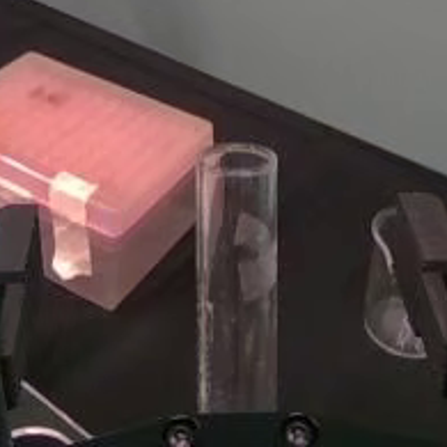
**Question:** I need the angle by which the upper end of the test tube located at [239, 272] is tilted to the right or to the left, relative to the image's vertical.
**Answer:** Left by 1 degree

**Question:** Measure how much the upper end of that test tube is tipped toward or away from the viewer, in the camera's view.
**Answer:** Toward by 26 degrees

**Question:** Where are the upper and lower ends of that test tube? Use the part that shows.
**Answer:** [237, 145] and [241, 412]

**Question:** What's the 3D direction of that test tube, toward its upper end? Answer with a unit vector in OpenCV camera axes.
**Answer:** x=-0.01, y=-0.92, z=-0.39

